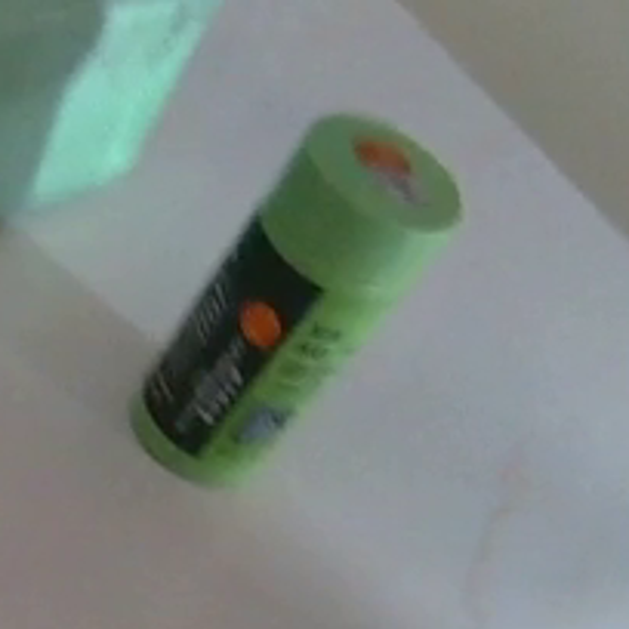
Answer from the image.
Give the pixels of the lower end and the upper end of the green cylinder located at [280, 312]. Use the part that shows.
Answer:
[161, 463] and [415, 142]
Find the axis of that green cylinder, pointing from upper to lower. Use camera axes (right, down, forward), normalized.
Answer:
(-0.55, 0.70, 0.46)
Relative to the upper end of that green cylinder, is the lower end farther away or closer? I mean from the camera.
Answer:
Farther away
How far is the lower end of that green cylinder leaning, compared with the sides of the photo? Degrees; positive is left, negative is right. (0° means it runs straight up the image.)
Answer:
38
